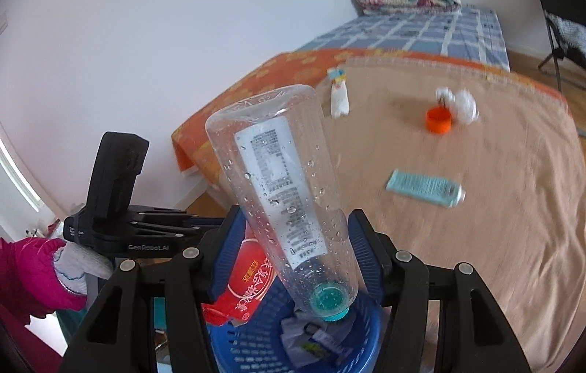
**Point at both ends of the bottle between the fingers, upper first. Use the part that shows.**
(249, 97) and (340, 318)

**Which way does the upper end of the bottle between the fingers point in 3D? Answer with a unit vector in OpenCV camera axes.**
x=-0.32, y=-0.84, z=-0.44

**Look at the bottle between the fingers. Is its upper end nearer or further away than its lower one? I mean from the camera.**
Nearer.

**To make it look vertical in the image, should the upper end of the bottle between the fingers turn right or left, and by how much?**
Turn it right by 22°.

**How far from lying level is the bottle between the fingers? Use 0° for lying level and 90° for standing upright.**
68°.

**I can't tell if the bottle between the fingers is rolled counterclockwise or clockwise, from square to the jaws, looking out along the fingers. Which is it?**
Counterclockwise.

